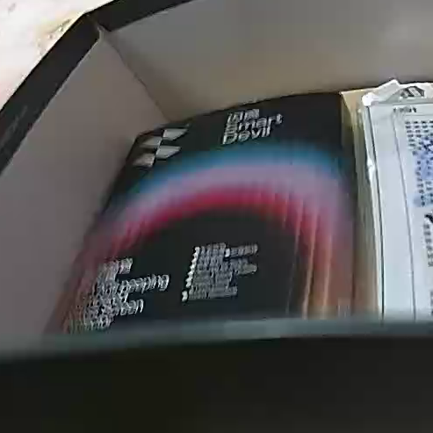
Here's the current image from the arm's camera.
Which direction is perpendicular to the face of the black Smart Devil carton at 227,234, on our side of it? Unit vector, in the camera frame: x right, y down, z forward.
[-0.39, -0.71, -0.58]

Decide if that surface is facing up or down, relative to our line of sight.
up

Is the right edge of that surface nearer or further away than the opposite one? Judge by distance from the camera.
nearer

